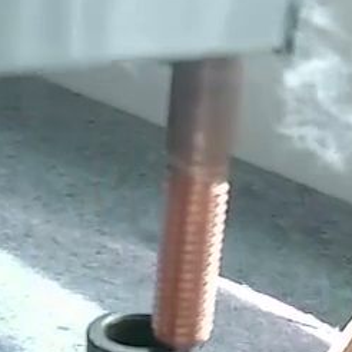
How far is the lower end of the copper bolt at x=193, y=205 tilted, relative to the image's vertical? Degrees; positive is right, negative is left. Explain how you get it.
Ends: lower x=180, y=348; upper x=207, y=55
Result: -5
